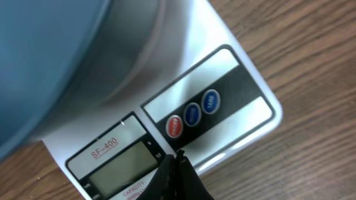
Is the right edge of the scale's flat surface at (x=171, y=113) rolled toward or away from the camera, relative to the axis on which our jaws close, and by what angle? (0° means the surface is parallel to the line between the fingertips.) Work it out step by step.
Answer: Normal (right, down, forward): [-0.10, 0.13, -0.99]
Line between the fingertips: [1.00, 0.01, 0.00]
Result: toward the camera by 6°
